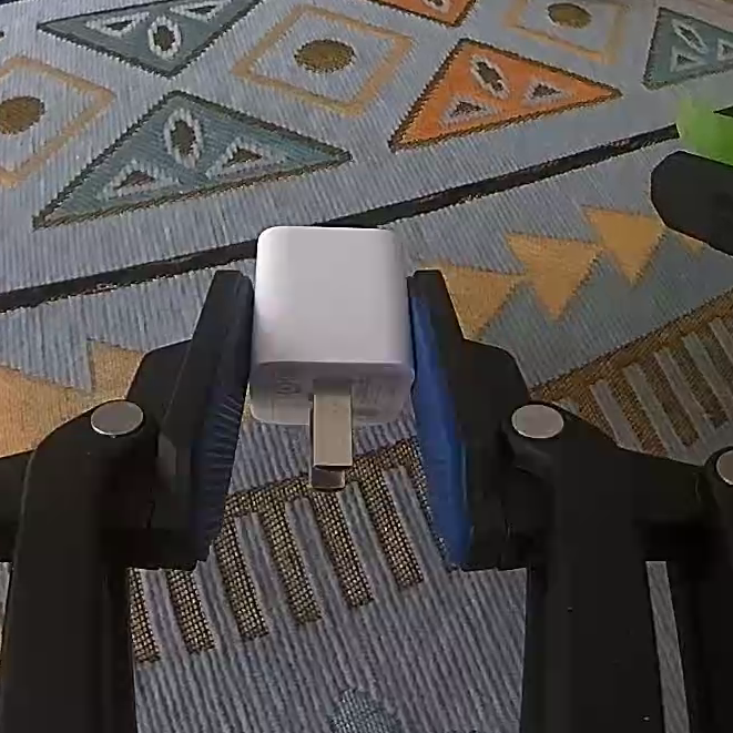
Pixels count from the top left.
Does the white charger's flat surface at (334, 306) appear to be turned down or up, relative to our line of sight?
Up
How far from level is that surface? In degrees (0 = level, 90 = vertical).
4 degrees
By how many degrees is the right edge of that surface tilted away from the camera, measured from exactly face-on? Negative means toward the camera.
0
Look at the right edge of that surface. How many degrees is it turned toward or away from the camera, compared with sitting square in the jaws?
1 degree toward
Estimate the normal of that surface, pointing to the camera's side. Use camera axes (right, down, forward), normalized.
x=0.05, y=-0.41, z=-0.91
